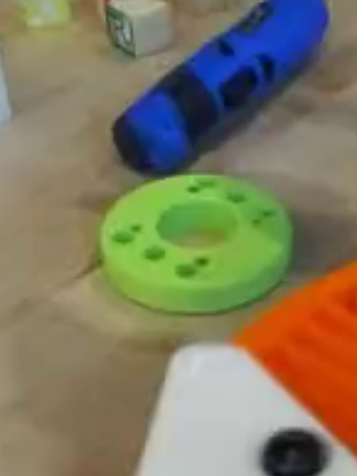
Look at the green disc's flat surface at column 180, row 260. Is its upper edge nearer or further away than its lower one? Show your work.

Normal (right, down, forward): (-0.05, -0.78, -0.62)
Result: Further away

